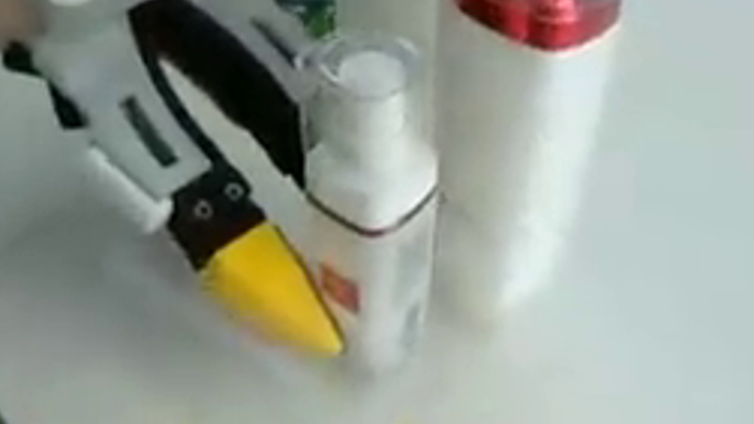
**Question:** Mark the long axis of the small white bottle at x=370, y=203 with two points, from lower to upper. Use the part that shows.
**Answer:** x=379, y=371 and x=356, y=36

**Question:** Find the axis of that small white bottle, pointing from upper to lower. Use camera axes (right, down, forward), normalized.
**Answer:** (0.05, 0.79, 0.62)

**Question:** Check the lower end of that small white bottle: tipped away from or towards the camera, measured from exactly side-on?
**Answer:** Away from the camera

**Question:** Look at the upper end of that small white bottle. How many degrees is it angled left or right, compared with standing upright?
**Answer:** Left by 2 deg

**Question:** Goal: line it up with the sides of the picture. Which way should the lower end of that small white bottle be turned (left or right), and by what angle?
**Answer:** Turn it left by 4 deg

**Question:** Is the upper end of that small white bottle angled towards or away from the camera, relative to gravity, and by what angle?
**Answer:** Away from the camera by 8 deg

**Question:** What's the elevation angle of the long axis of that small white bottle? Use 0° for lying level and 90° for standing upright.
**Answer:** 82 deg

